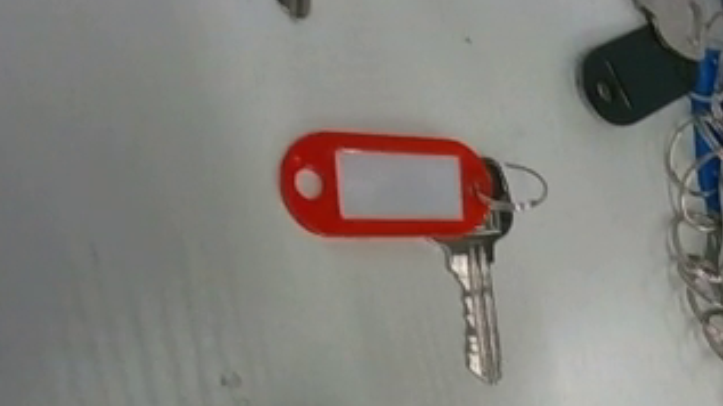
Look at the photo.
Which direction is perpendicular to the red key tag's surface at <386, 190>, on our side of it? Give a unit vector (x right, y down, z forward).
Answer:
x=0.43, y=-0.14, z=-0.89
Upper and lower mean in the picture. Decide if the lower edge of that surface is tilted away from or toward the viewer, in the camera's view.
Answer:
toward
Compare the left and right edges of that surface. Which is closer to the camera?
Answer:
left
